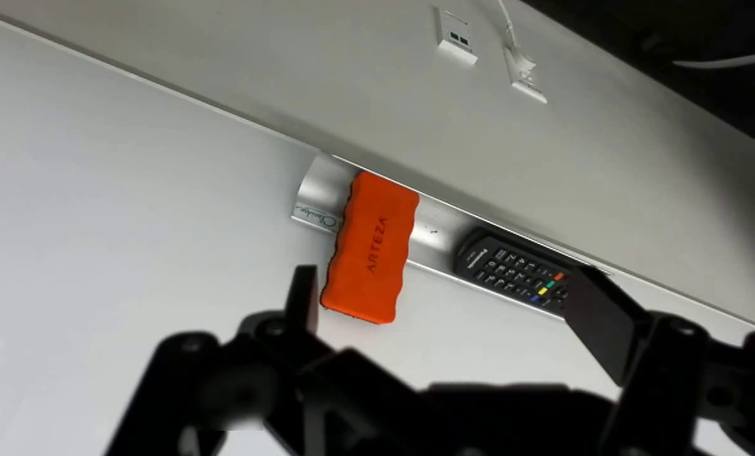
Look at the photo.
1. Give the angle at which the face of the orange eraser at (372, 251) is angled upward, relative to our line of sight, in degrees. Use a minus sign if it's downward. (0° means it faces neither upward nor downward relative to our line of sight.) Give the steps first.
Normal (right, down, forward): (0.40, -0.27, -0.88)
Result: 14
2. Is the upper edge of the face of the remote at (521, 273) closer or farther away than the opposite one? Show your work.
Normal (right, down, forward): (0.02, 0.64, -0.77)
Result: closer
